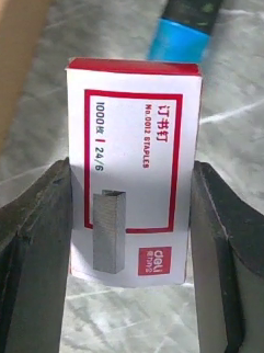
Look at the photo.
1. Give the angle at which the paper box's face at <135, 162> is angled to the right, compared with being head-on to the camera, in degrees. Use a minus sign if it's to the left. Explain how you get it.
Normal (right, down, forward): x=-0.03, y=0.41, z=-0.91
Result: -2
